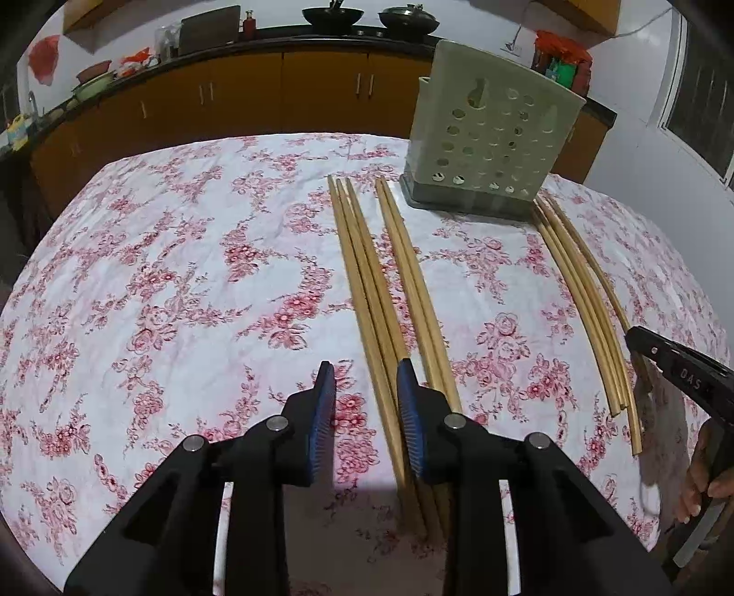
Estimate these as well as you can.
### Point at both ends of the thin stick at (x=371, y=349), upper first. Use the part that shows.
(x=330, y=176) and (x=414, y=519)

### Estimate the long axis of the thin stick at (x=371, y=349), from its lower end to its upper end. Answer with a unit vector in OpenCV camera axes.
x=-0.21, y=-0.79, z=0.58

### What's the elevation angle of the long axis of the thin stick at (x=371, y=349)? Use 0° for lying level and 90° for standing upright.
0 degrees

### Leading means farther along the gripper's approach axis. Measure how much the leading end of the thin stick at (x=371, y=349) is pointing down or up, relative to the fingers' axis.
38 degrees up

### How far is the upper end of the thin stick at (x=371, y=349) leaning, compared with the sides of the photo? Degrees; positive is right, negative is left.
-14

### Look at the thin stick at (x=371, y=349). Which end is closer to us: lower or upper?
lower

